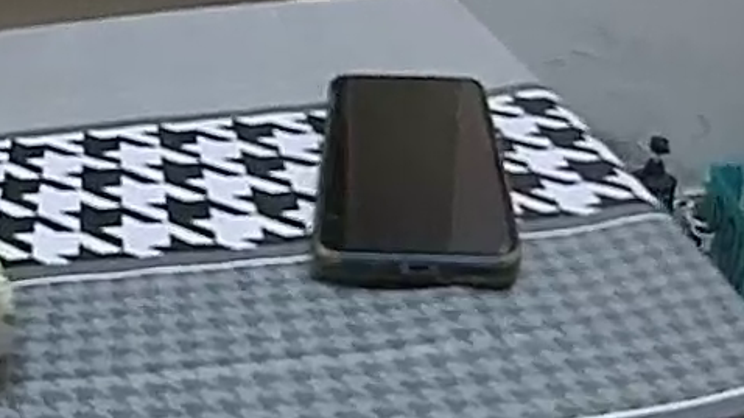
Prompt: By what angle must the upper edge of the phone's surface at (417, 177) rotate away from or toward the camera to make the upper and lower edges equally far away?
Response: turn it 61 deg toward the camera

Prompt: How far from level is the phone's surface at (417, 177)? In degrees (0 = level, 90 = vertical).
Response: 0 deg

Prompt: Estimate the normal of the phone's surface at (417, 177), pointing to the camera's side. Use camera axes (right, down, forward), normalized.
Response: x=0.03, y=-0.86, z=-0.52

